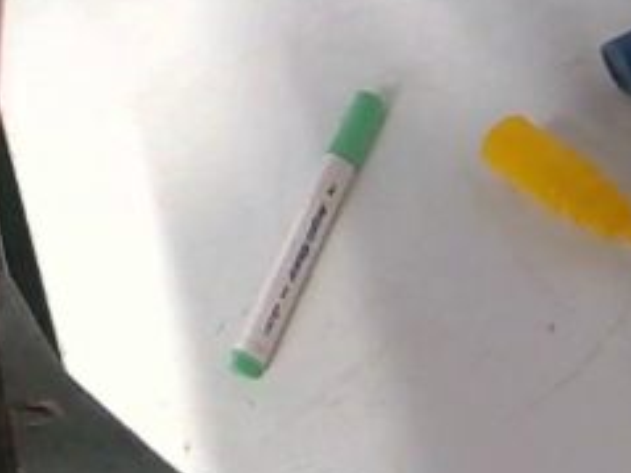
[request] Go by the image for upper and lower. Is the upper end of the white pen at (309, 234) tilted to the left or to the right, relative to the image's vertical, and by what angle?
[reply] Right by 25 degrees.
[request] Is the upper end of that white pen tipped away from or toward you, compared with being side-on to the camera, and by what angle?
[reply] Away by 18 degrees.
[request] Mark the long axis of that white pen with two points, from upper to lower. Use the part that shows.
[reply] (376, 91) and (242, 375)
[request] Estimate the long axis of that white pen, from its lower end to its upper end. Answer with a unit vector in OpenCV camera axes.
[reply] x=0.40, y=-0.87, z=0.30
